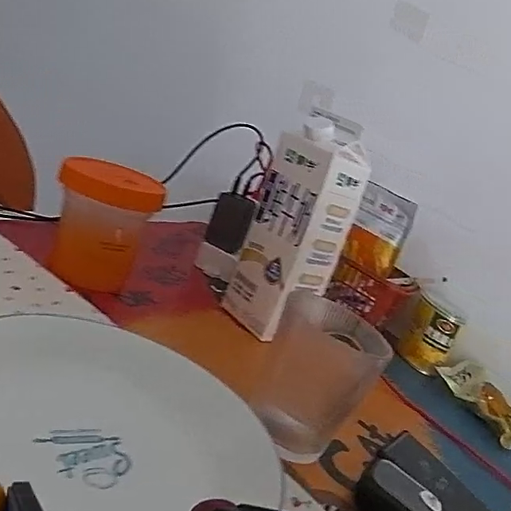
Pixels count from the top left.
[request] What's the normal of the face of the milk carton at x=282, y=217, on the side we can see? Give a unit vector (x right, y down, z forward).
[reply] x=-0.64, y=-0.08, z=-0.76
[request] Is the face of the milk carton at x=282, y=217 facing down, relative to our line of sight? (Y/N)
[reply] N
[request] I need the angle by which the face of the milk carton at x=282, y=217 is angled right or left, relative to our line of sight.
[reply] left by 38°
